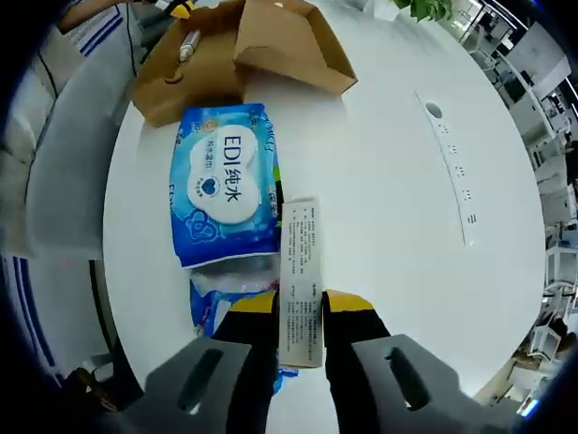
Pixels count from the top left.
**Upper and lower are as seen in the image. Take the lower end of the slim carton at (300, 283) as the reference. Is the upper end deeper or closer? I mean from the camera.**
deeper

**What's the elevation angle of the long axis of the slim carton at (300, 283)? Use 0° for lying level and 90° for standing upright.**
20°

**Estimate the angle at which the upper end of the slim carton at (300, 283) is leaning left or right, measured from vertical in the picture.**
1° right

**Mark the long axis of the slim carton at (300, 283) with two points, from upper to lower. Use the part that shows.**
(301, 197) and (299, 368)

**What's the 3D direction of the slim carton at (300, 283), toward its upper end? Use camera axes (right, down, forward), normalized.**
[0.04, -0.87, 0.50]

